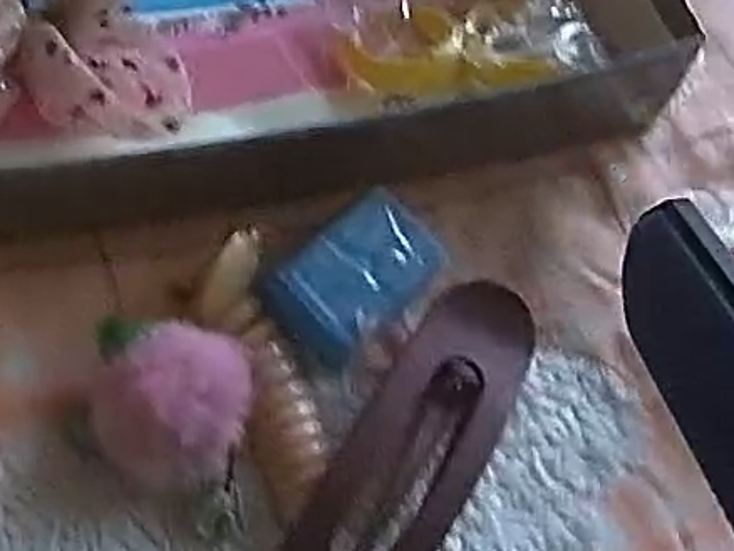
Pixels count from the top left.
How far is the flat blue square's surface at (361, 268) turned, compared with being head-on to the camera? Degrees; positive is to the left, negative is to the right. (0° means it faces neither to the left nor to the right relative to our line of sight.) -20
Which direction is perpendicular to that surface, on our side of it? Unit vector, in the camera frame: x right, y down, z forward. x=0.32, y=-0.34, z=-0.89
